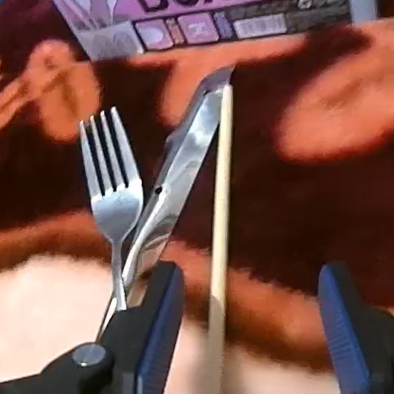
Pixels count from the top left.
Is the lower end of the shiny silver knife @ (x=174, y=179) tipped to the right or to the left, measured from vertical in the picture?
Left
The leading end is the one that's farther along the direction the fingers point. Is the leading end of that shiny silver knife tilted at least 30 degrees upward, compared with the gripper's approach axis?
Yes
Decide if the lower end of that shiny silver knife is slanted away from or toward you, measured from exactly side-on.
Toward
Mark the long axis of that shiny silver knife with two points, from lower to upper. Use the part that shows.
(x=128, y=295) and (x=223, y=64)
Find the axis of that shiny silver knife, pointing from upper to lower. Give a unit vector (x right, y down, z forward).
(-0.32, 0.84, -0.43)
